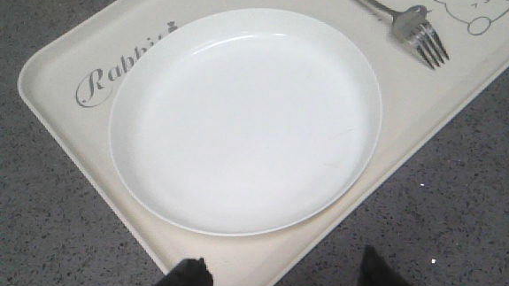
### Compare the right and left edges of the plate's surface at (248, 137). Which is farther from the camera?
left

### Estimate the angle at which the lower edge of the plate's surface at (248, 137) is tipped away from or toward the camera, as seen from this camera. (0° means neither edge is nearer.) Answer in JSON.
{"direction": "toward", "degrees": 33}

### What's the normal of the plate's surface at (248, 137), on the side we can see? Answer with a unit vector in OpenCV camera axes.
[-0.15, -0.53, -0.84]

